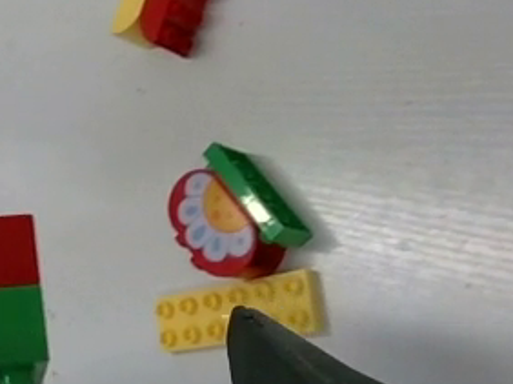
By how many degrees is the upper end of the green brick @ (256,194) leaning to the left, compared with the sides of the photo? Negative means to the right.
40
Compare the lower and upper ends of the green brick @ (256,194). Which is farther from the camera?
the upper end
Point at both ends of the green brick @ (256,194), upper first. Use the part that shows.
(213,143) and (299,247)
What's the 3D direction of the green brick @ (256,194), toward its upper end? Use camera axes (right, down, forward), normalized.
(-0.58, -0.71, 0.40)
